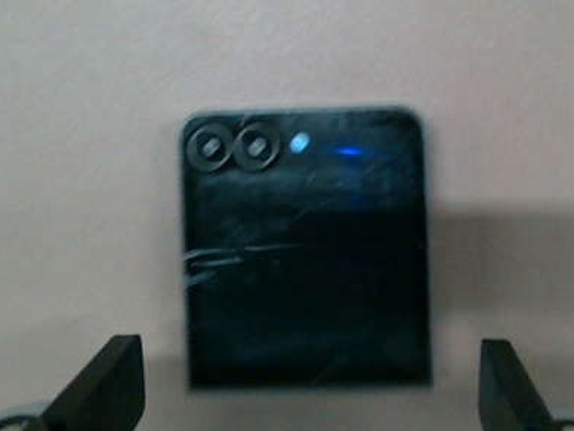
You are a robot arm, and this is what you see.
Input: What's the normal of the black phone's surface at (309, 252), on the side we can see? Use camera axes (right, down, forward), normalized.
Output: (-0.13, 0.14, -0.98)
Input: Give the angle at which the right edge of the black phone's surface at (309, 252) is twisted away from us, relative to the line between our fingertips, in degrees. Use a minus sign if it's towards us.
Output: -1
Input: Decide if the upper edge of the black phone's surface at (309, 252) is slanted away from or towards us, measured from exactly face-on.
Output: towards us
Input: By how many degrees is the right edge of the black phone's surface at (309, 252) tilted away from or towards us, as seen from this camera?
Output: towards us by 5 deg
